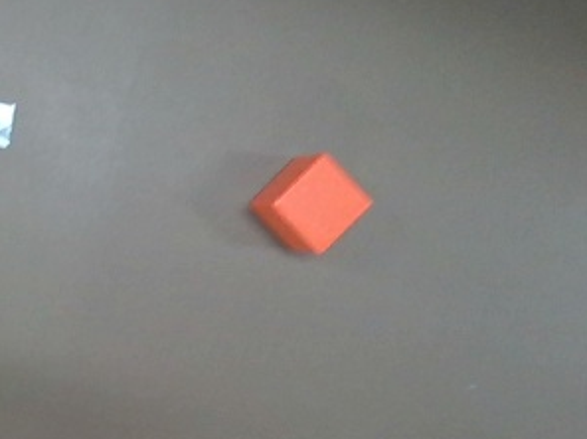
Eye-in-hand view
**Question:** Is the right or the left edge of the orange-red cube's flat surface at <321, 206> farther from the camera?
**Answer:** Right.

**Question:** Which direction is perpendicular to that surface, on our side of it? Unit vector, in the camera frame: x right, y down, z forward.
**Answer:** (0.37, 0.06, -0.93)

